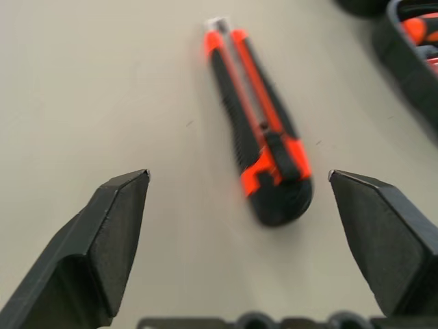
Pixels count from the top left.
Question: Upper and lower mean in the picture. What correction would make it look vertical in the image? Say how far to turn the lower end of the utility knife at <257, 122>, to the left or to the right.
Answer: Turn it to the left by 19°.

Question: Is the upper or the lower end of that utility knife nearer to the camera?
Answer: The lower end.

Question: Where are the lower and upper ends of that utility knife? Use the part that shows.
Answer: <292, 222> and <219, 15>

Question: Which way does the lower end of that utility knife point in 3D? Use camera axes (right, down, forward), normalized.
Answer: x=0.23, y=0.88, z=-0.41

